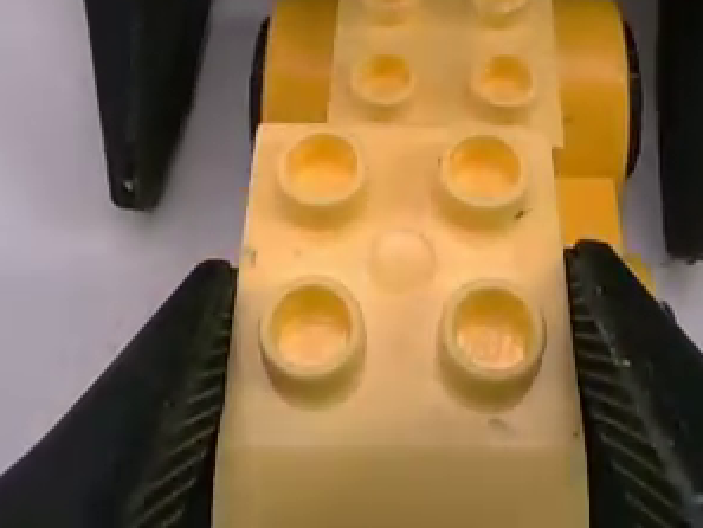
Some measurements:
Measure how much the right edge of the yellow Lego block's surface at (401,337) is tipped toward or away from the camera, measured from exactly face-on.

0°

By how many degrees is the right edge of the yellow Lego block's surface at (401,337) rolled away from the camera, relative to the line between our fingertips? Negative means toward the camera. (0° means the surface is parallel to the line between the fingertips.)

0

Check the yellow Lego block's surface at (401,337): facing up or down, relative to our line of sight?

up

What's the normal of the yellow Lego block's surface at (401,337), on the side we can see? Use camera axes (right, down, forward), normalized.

[-0.04, -0.48, -0.88]

